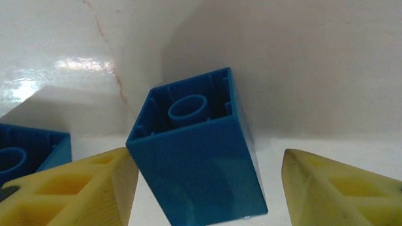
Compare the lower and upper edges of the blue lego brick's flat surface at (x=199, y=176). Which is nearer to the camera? The upper edge.
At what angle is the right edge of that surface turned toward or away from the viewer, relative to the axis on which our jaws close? 0 degrees.
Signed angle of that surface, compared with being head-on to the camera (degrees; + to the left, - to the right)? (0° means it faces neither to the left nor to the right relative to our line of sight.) 3
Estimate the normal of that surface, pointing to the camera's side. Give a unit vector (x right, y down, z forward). [-0.03, 0.55, -0.83]
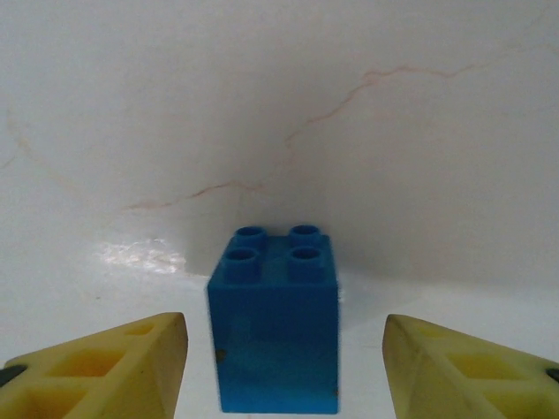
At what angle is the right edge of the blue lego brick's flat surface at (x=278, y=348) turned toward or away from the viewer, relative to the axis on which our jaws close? Toward the viewer by 3 degrees.
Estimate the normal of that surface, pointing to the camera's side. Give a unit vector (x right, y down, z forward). [-0.06, 0.32, -0.95]
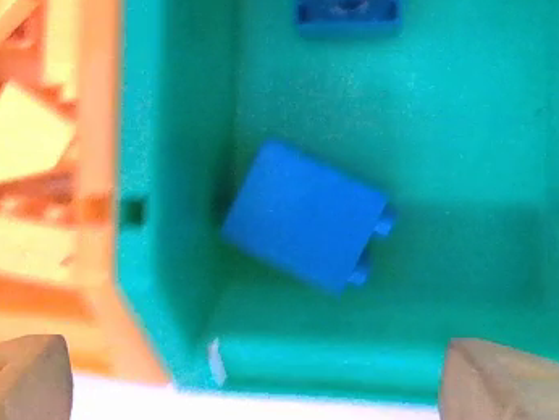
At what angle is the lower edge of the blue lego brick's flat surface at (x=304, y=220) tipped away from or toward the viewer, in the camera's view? Away from the viewer by 4 degrees.
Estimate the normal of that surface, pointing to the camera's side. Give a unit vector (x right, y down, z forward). [-0.14, 0.05, -0.99]
